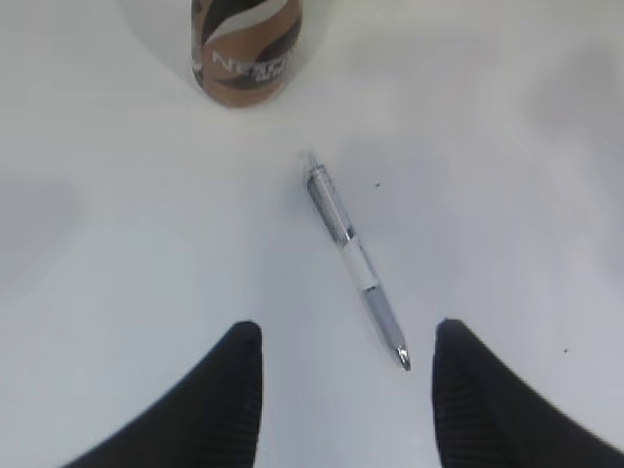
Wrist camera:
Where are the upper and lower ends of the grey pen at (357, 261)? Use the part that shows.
(306, 157) and (409, 369)
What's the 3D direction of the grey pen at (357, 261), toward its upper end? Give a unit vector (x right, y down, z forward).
(-0.43, -0.90, 0.07)
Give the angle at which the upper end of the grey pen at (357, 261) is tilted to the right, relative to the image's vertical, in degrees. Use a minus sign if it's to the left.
-26
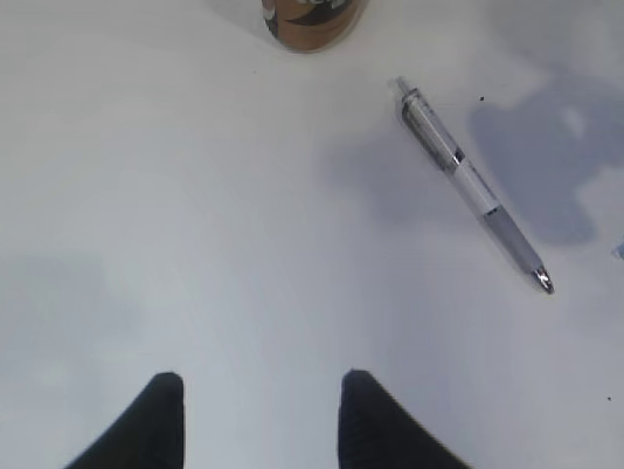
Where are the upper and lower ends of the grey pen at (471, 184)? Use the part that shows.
(393, 82) and (554, 292)
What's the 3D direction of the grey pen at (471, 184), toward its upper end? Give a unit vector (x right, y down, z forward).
(-0.57, -0.81, 0.13)
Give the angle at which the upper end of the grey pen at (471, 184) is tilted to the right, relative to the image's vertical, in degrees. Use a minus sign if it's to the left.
-37
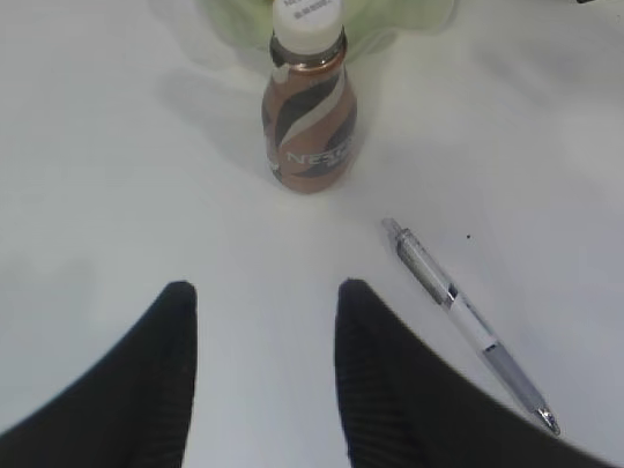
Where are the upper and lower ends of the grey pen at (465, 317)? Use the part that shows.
(384, 219) and (560, 433)
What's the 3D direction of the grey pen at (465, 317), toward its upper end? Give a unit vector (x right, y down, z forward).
(-0.58, -0.78, 0.24)
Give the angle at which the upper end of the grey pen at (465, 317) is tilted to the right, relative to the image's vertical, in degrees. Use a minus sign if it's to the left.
-39
